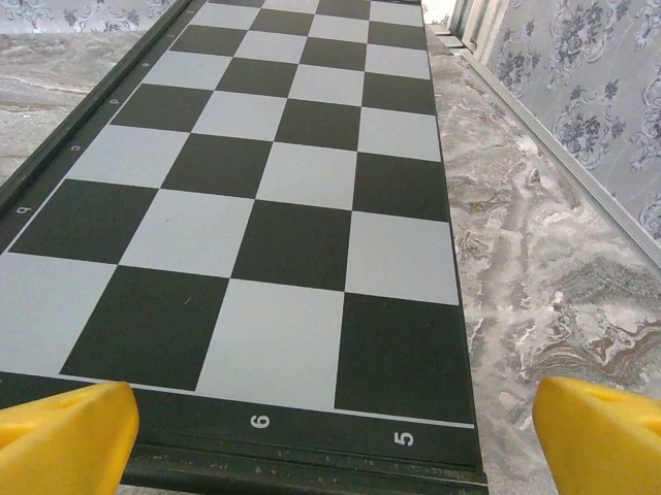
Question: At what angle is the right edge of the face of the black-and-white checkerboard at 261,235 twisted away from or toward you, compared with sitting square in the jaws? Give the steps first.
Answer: Normal (right, down, forward): (0.06, -0.64, -0.77)
Line between the fingertips: (1.00, -0.02, -0.01)
Result: 5 deg away from me

